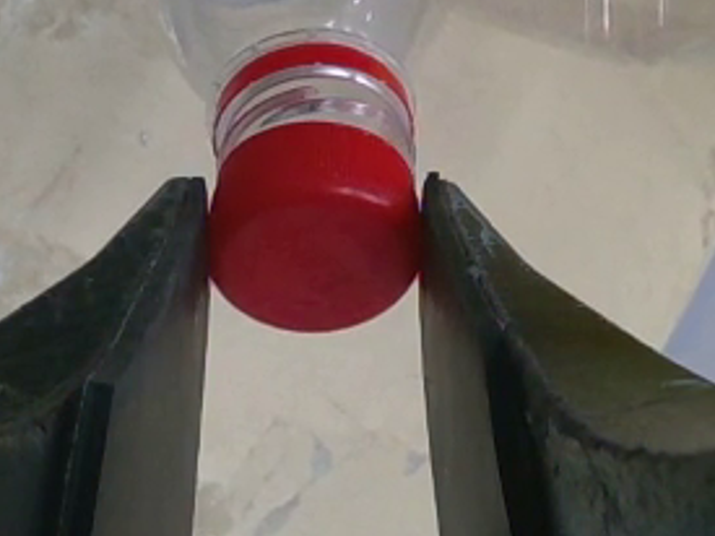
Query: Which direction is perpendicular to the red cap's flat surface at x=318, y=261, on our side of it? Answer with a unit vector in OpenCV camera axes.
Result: (0.07, 0.71, -0.70)
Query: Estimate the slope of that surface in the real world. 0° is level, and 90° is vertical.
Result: 33°
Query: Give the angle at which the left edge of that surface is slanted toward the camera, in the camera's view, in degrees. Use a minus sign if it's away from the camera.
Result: 3
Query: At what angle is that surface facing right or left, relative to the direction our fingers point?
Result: 3° right
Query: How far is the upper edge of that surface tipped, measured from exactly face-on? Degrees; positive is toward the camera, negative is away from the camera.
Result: 45
